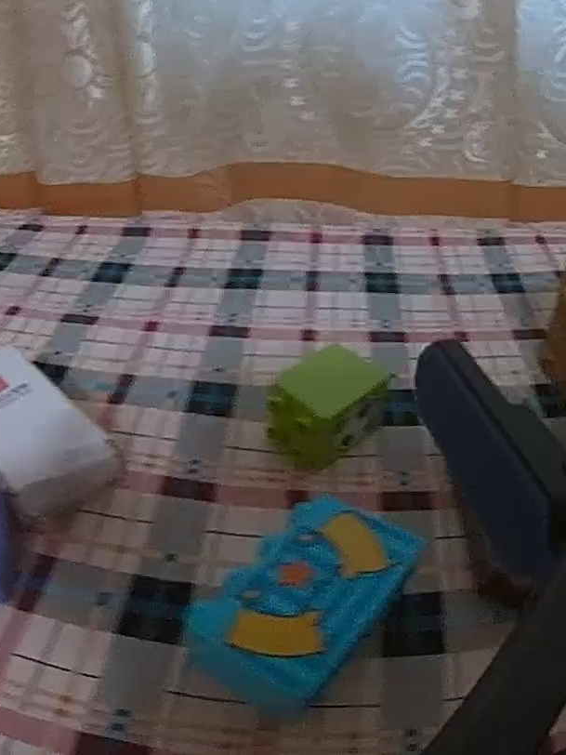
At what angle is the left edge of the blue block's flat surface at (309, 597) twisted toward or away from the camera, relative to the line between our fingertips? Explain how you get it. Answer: Normal (right, down, forward): [0.04, -0.76, -0.65]
Line between the fingertips: [0.98, -0.03, 0.19]
Result: away by 4 degrees
